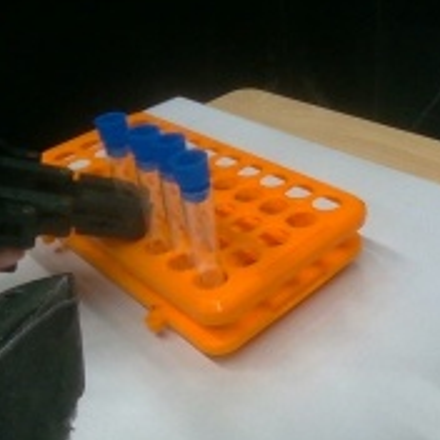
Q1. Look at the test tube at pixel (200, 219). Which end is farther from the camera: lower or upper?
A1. The lower end.

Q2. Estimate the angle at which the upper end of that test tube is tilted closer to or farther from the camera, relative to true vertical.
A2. Closer to the camera by 4°.

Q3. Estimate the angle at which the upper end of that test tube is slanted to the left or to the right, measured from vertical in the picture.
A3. To the left by 9°.

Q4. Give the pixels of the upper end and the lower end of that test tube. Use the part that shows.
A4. (188, 150) and (211, 287)

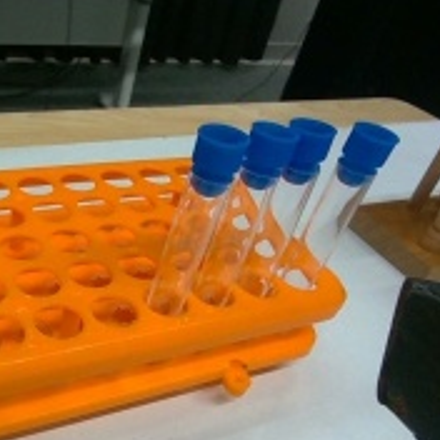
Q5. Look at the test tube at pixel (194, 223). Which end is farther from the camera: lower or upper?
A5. The lower end.

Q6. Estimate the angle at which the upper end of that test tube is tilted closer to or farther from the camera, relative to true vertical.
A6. Closer to the camera by 2°.

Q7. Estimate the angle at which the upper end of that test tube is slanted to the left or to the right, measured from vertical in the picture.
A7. To the right by 20°.

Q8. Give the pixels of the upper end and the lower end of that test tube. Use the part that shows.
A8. (229, 126) and (161, 313)

